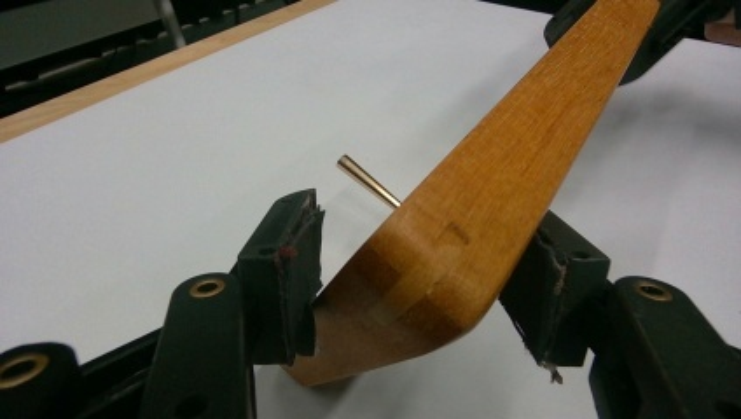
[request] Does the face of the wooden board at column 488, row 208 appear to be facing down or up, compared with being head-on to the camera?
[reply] Up
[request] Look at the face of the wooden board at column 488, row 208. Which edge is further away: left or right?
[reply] Right
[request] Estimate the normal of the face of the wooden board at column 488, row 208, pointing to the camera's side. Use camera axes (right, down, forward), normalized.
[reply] [0.14, -0.55, -0.82]
